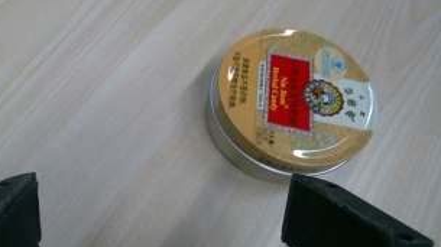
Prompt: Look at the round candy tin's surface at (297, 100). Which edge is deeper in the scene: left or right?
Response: Right.

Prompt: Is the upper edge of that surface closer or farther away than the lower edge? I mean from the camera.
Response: Farther away.

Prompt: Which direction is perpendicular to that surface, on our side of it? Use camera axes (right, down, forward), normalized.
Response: x=0.29, y=-0.47, z=-0.83

